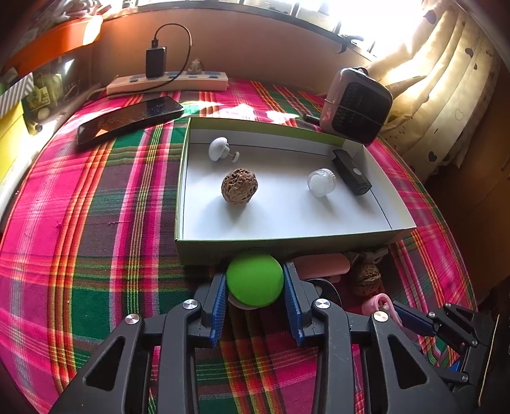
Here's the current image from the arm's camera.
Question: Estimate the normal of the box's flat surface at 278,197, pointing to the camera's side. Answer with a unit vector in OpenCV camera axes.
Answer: x=0.23, y=-0.60, z=-0.77

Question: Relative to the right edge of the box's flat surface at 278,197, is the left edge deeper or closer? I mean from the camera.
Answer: closer

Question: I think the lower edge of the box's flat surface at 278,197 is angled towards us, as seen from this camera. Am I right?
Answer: yes

